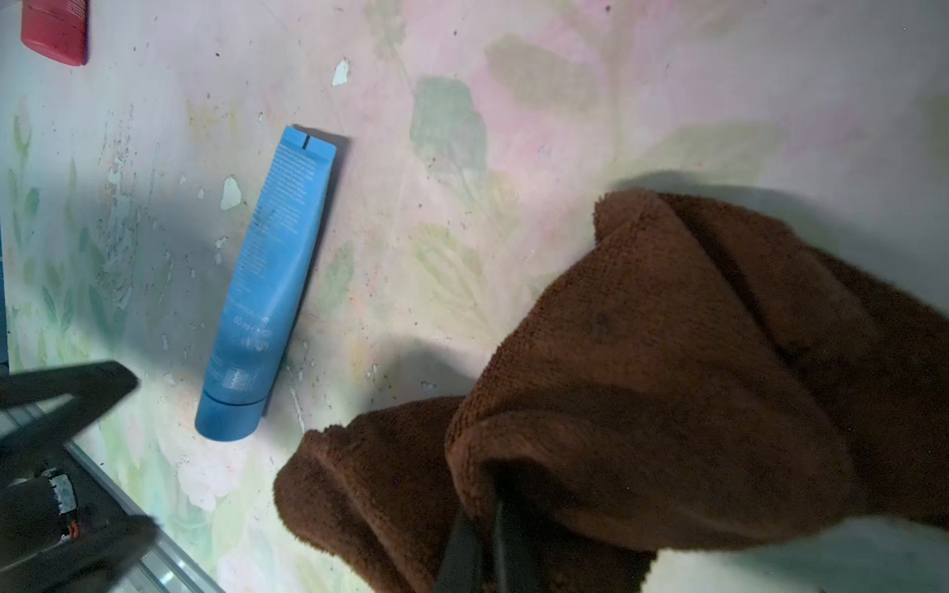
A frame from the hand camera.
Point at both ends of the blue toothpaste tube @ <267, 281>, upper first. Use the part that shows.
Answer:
<310, 133> and <221, 440>
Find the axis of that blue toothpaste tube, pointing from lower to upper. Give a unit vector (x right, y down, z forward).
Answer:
x=0.41, y=-0.89, z=-0.20
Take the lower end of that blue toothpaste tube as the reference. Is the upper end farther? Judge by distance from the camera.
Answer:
no
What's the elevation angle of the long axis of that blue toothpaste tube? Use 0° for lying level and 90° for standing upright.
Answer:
3°
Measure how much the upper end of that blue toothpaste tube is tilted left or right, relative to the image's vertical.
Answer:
right by 16°
